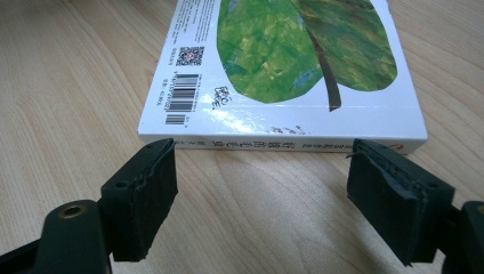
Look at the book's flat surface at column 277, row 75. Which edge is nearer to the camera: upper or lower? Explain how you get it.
Normal (right, down, forward): [-0.13, -0.43, -0.89]
Result: the lower edge

